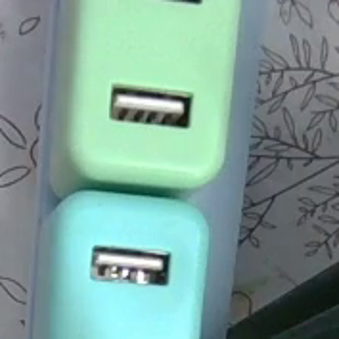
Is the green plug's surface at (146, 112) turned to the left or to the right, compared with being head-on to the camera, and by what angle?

right by 10°

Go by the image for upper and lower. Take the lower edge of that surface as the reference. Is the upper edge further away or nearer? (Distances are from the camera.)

further away

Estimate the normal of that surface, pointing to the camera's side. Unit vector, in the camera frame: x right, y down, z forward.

[0.20, -0.14, -0.97]

